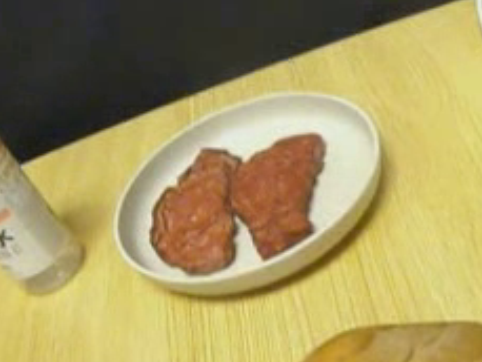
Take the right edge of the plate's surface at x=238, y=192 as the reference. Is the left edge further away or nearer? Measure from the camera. Further away
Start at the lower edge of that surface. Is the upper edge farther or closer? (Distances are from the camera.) Farther
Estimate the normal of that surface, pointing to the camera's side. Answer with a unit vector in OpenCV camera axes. (-0.40, -0.70, -0.59)
